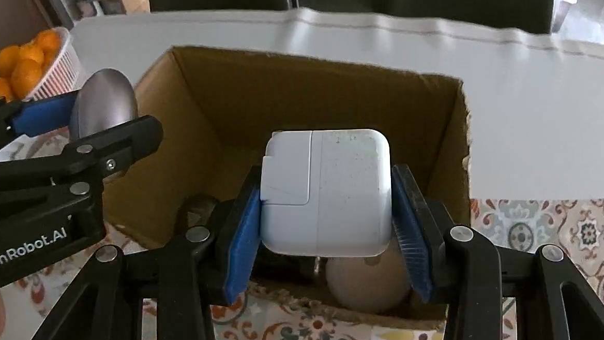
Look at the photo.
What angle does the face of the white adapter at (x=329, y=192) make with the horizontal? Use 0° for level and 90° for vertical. 17 degrees
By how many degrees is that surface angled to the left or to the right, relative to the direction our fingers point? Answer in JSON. {"direction": "left", "degrees": 6}
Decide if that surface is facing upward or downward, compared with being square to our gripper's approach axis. up
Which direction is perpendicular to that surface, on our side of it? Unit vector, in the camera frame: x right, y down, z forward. [-0.15, -0.21, -0.97]
